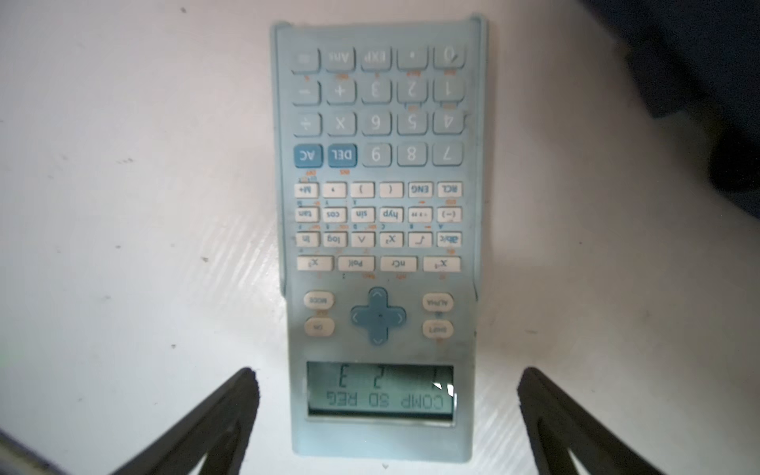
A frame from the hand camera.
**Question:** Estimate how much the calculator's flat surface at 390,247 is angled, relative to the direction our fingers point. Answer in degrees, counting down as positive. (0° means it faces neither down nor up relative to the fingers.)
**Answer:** -21

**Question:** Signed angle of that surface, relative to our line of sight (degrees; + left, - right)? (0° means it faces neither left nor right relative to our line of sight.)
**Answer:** 1

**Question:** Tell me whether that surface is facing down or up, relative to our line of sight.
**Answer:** Down

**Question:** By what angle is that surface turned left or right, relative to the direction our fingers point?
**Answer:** 3 degrees left

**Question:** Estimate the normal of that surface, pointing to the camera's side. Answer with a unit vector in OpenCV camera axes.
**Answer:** x=-0.05, y=0.12, z=-0.99

